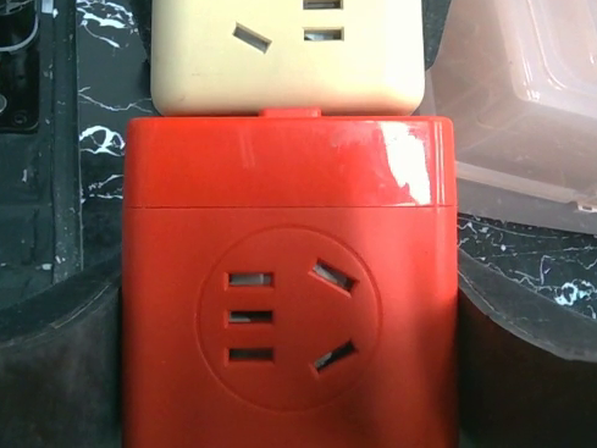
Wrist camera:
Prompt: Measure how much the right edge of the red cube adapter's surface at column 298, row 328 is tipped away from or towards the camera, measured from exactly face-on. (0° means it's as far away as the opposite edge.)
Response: 0 degrees

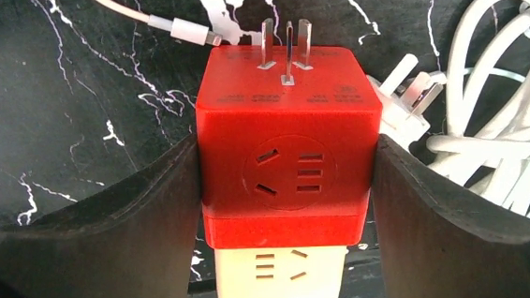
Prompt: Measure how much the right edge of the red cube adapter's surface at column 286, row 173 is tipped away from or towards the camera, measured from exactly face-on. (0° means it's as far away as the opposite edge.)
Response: away by 5 degrees

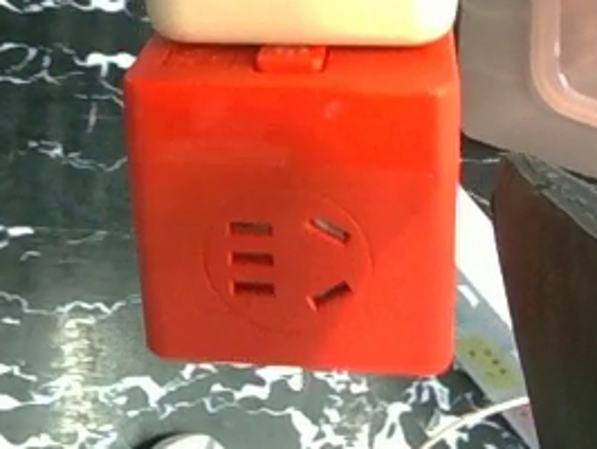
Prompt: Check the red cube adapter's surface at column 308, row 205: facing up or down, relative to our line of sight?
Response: down

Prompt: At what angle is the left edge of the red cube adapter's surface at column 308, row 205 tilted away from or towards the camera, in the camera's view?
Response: away by 6 degrees

